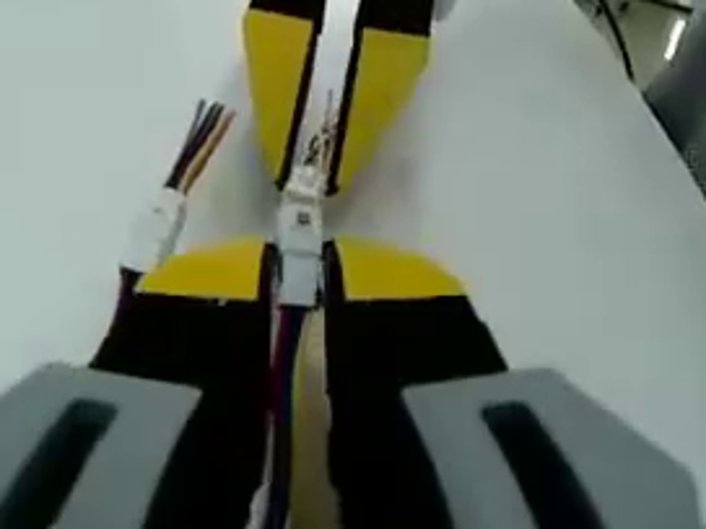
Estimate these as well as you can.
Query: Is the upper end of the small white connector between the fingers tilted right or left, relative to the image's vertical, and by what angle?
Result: 3 degrees right
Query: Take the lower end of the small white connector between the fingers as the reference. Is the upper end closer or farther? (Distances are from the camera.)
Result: Farther
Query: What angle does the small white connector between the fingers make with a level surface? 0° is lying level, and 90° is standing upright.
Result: 4 degrees
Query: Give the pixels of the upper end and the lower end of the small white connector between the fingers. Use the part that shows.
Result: x=304, y=164 and x=297, y=307
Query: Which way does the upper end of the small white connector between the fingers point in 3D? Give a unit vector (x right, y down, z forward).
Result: x=-0.05, y=-0.73, z=0.68
